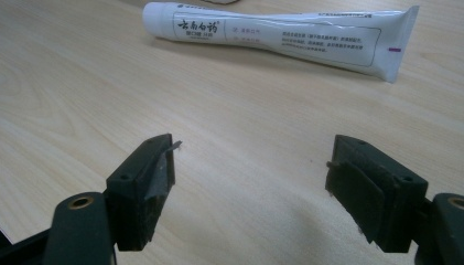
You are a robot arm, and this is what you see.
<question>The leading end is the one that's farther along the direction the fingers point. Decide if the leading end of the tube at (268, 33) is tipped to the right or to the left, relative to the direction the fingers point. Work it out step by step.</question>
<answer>Ends: left (142, 20); right (407, 47)
Axis, right to left (right, down, forward): x=-0.95, y=-0.20, z=0.23
Fingers: x=-0.01, y=-0.31, z=0.95
Result: left</answer>
